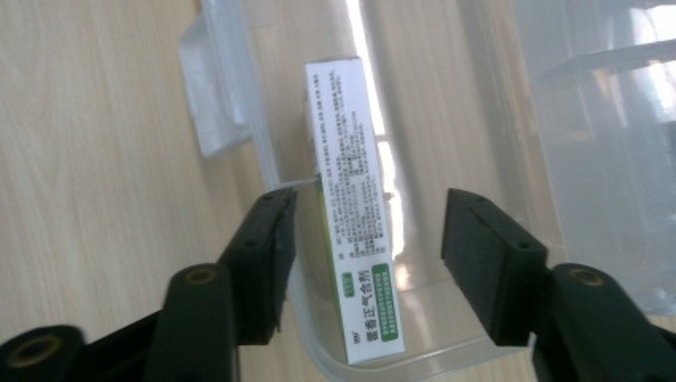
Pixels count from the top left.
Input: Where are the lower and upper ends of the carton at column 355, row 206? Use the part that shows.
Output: column 378, row 361 and column 333, row 59
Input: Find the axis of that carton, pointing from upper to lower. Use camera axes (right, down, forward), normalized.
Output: [0.15, 0.99, -0.01]
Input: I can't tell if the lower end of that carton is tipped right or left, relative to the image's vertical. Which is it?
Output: Right
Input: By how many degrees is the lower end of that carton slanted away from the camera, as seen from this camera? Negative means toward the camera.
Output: 3
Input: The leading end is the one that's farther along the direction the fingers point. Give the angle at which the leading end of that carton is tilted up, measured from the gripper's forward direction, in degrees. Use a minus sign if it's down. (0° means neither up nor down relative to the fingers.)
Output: 72
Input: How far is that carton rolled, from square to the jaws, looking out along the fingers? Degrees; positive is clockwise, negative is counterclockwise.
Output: -9
